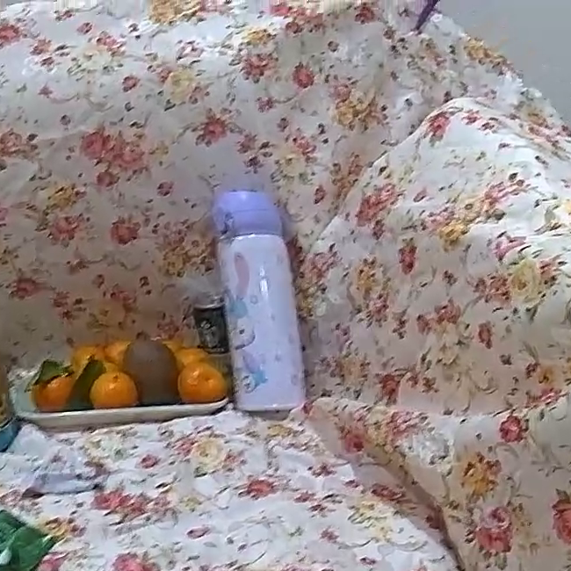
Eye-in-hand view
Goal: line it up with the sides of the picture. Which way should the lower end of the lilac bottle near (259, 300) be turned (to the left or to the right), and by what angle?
Turn it to the left by 8°
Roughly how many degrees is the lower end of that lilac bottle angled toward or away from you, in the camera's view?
Toward me by 7°
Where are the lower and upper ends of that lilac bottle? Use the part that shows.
(270, 412) and (240, 189)
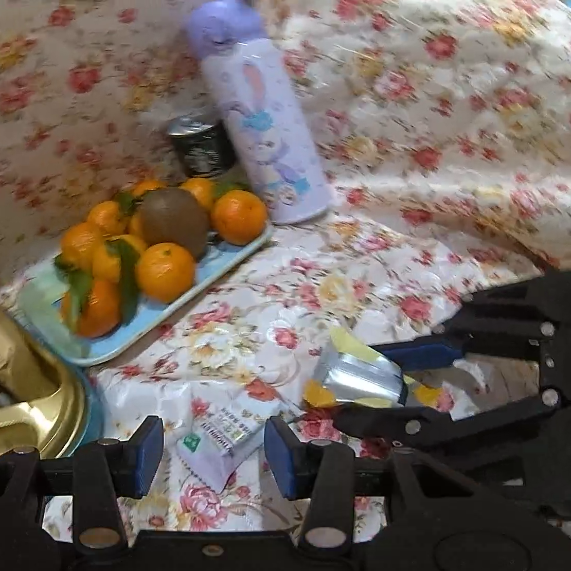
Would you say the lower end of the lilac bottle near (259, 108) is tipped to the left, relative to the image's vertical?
No
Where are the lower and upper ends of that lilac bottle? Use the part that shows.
(303, 220) and (208, 1)
